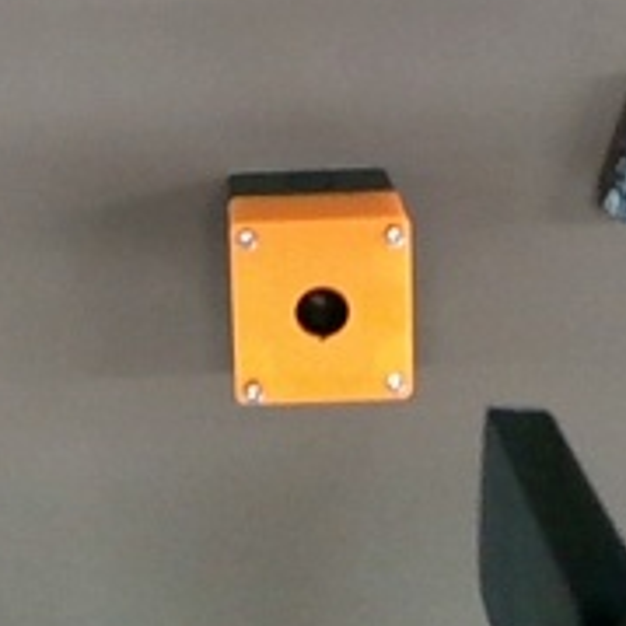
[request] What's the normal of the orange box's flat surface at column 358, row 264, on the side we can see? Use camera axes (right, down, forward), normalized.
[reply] (0.06, 0.41, -0.91)
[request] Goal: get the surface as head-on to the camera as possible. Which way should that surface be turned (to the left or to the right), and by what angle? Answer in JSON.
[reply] {"turn": "left", "degrees": 6}
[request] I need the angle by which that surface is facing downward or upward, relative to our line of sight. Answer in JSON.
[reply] {"direction": "down", "degrees": 23}
